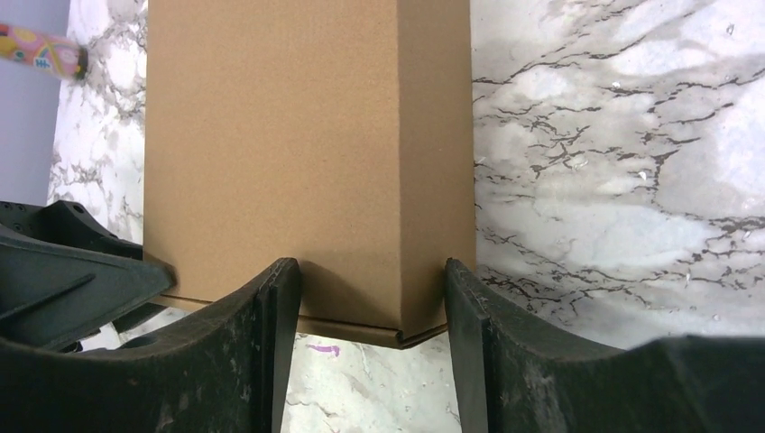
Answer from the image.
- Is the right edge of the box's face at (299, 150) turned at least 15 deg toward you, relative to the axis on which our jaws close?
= Yes
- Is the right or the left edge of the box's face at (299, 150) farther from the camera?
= Left
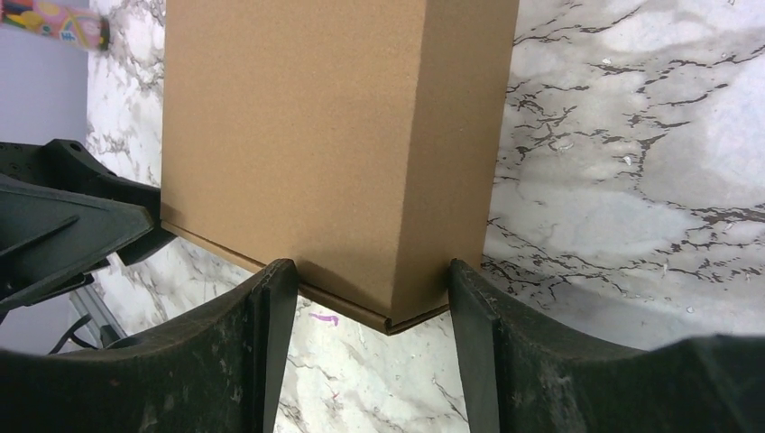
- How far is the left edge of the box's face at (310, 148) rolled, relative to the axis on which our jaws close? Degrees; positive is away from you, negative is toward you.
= 38
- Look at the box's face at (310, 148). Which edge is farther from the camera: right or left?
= Left
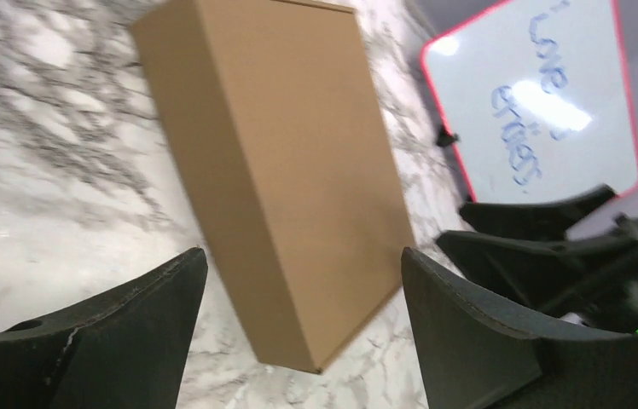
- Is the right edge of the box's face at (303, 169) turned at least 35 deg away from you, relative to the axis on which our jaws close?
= Yes
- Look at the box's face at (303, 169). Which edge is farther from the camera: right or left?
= Right
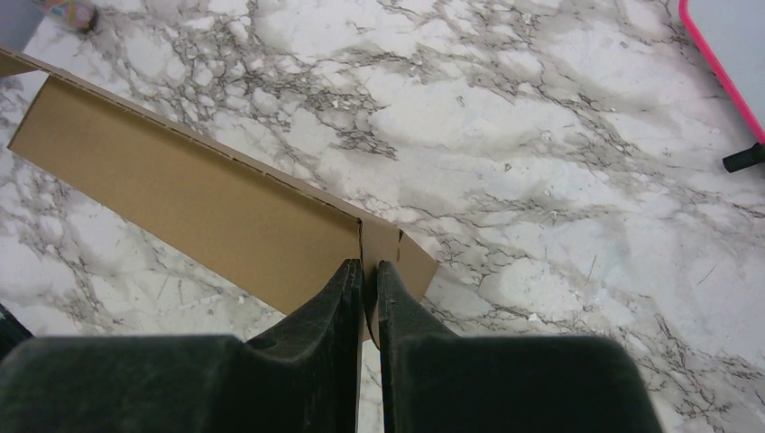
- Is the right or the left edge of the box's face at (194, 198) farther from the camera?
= Left
